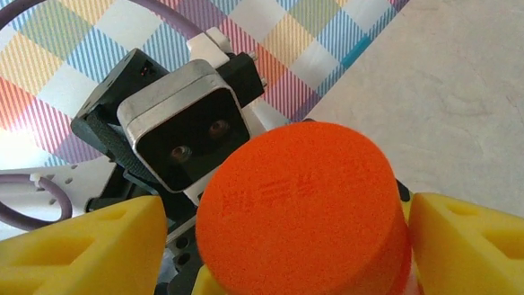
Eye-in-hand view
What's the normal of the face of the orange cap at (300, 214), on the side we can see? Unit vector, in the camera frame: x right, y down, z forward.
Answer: [-0.25, -0.63, -0.73]
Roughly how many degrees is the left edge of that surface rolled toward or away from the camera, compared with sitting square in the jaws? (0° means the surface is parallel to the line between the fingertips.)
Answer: 12 deg away from the camera
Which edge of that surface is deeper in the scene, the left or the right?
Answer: The left edge
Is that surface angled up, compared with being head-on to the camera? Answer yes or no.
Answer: Yes
